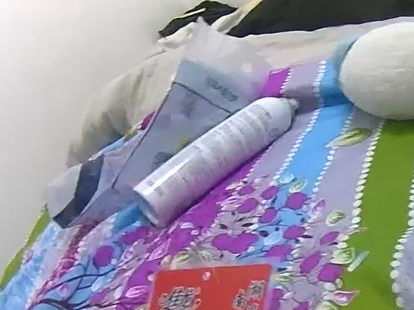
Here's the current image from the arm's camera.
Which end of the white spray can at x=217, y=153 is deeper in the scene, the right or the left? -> Right.
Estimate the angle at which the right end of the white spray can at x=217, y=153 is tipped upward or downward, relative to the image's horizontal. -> 37 degrees up.
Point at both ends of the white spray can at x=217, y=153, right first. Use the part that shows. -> x=296, y=100 and x=143, y=213
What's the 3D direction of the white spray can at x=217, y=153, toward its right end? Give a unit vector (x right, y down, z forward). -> (0.75, -0.55, 0.38)
